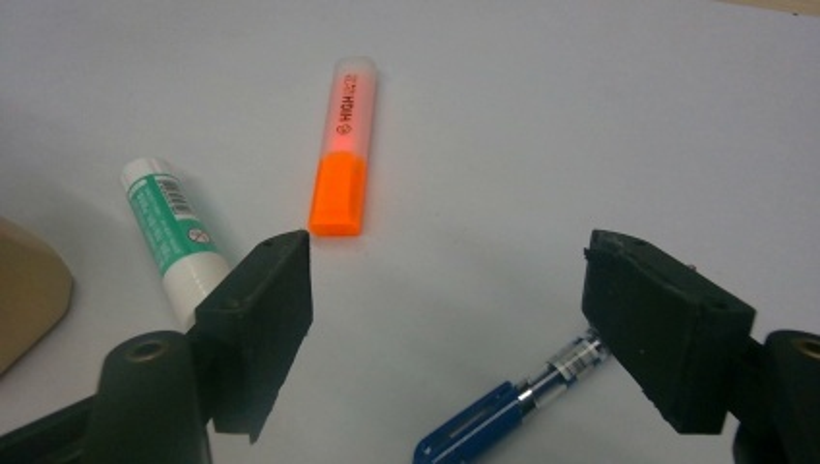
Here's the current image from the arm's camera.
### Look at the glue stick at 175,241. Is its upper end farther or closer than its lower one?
farther

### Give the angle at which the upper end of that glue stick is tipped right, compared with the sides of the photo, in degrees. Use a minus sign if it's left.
-26

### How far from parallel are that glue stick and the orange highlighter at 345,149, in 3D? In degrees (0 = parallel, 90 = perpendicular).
38 deg

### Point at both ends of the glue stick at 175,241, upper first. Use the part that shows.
136,159 and 211,317

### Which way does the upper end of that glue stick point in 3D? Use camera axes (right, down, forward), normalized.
(-0.59, -0.66, 0.47)

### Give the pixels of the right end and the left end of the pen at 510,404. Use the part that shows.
605,344 and 415,463

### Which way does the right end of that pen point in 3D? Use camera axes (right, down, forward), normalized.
(0.87, -0.45, 0.19)

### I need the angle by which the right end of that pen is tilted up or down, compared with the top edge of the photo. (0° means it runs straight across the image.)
32 deg up

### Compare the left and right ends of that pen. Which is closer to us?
the left end

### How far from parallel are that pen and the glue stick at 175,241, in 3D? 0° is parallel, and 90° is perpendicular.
82 deg

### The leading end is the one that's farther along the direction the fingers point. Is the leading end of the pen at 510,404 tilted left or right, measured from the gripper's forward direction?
right

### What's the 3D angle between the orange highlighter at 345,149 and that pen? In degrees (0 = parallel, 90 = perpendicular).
60 deg

